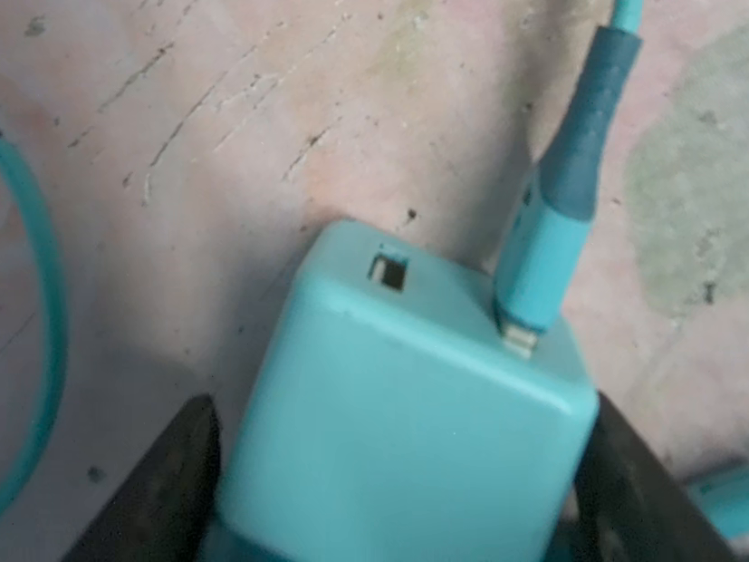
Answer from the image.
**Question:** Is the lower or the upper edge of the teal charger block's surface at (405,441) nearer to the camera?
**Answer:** Upper

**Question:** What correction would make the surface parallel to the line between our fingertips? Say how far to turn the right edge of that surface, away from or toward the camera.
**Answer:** Turn it 3° away from the camera

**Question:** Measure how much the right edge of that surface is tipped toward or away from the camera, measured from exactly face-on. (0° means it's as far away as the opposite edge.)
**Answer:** 1° toward

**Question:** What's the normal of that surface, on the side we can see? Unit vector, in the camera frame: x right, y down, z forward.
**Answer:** [-0.06, 0.31, -0.95]

